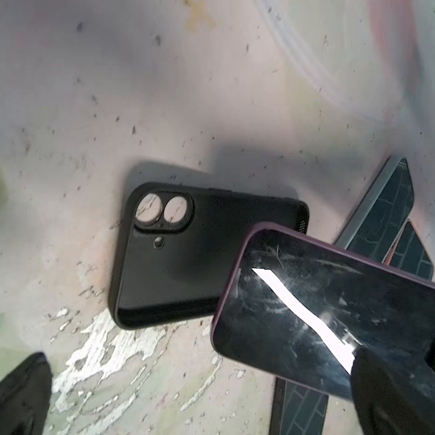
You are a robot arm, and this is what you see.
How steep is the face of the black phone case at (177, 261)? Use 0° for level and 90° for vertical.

1 deg

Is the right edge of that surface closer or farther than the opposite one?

Farther

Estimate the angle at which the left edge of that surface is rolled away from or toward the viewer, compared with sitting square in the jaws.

33 deg toward the viewer

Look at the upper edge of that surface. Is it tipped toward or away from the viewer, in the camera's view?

Toward the viewer

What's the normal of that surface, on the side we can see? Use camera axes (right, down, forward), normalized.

x=0.61, y=0.26, z=-0.75

